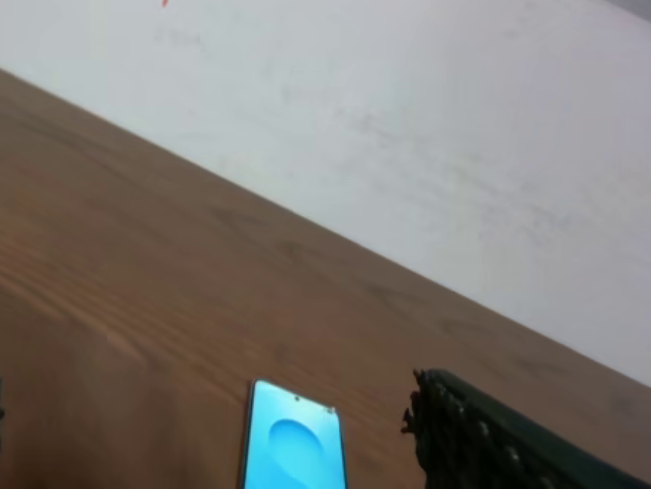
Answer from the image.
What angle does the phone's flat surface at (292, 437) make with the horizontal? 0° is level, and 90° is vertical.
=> 0°
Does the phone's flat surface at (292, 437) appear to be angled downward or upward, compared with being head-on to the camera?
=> upward
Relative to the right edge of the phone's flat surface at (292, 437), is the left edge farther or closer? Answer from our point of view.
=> closer
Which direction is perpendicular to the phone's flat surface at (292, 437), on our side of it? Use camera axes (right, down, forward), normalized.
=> x=0.49, y=-0.77, z=-0.40
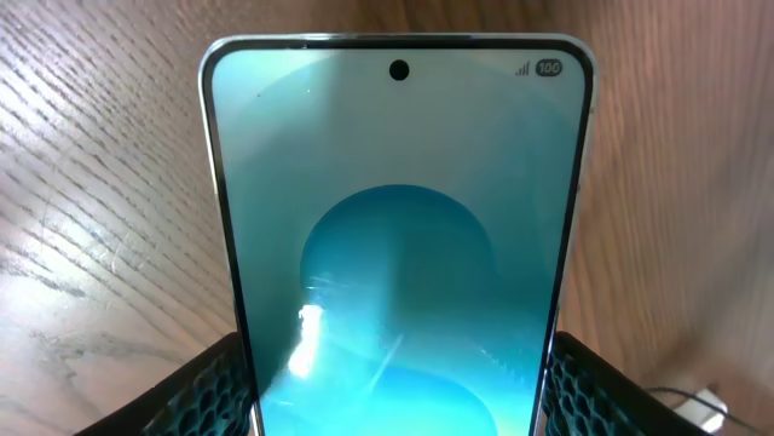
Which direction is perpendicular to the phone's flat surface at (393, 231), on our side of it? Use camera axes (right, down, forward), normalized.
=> x=-0.01, y=0.32, z=-0.95
